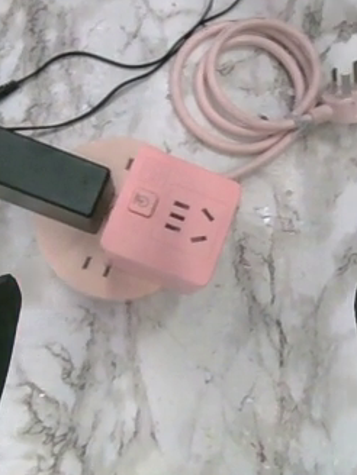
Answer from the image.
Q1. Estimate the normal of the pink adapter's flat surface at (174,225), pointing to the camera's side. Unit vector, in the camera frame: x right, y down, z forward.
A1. (0.10, -0.16, -0.98)

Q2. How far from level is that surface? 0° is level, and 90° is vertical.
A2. 1°.

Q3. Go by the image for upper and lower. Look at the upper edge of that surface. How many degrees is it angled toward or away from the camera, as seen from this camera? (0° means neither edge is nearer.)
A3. Away by 10°.

